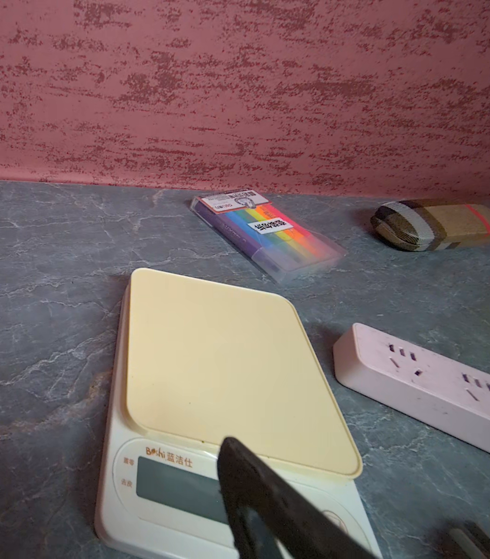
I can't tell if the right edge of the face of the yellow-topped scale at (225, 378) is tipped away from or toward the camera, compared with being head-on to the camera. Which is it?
away from the camera
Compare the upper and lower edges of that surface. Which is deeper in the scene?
the upper edge
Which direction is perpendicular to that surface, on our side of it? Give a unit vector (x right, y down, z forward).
[0.44, -0.70, -0.56]
